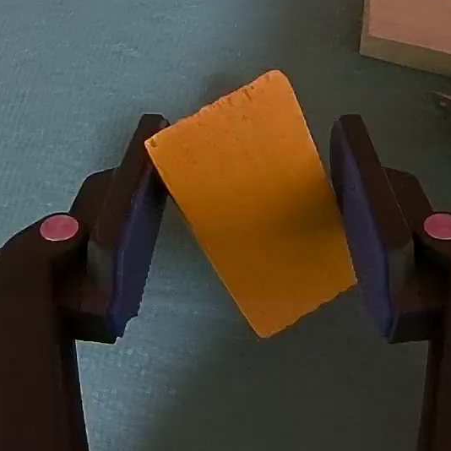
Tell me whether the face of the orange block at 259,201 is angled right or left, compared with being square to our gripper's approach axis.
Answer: Right
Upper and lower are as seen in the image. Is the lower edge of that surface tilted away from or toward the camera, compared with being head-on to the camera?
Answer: Away
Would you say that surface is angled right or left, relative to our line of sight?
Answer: Right
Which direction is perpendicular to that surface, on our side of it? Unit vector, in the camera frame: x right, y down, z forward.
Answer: [0.26, 0.50, -0.82]
